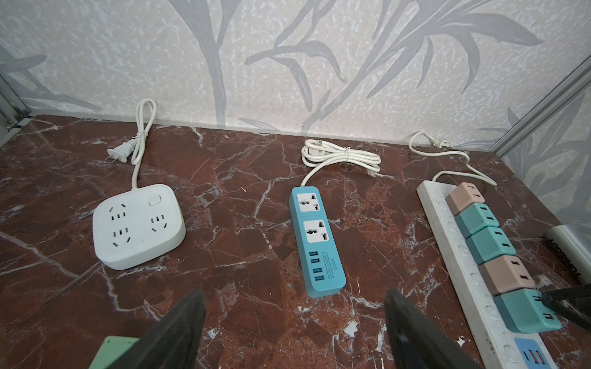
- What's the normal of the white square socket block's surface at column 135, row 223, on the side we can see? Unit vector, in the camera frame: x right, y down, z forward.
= x=0.18, y=-0.62, z=-0.76
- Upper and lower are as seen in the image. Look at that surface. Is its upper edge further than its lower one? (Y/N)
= Y
